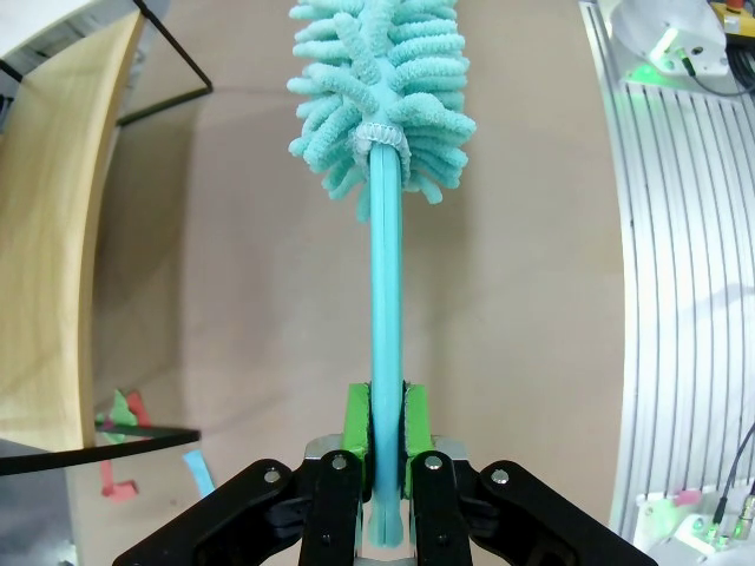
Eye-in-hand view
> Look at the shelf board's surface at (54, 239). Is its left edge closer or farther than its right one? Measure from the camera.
farther
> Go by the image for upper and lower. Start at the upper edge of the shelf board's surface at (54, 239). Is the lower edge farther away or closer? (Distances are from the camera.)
closer
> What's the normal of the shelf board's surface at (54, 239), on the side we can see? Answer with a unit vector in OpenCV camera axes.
[-0.16, -0.19, -0.97]
